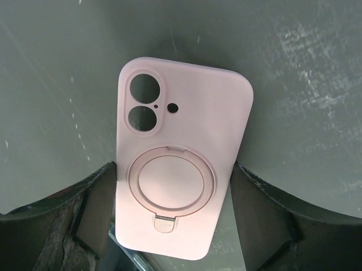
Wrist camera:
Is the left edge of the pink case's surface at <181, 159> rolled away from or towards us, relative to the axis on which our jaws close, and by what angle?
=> away by 4°
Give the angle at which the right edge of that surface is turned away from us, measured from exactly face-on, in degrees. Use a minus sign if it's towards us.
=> -4
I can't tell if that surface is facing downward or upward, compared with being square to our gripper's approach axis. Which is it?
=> up
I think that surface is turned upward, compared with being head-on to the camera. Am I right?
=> no
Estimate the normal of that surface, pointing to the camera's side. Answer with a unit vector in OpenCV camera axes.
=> (-0.06, 0.38, -0.92)
